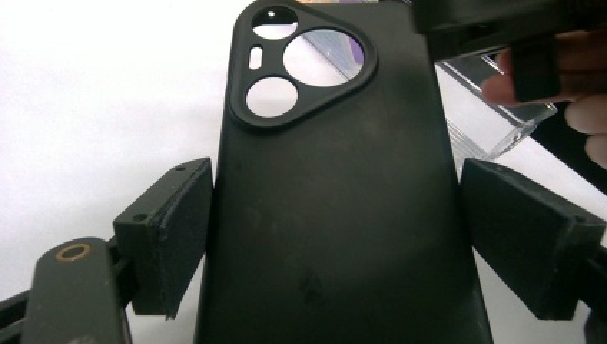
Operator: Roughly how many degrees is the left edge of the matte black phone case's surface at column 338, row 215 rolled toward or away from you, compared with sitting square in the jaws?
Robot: 2 degrees away from me
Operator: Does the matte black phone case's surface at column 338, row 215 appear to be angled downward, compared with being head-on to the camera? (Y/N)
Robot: N
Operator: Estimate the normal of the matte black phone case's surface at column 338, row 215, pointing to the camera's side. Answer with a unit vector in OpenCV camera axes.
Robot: (-0.03, -0.37, -0.93)
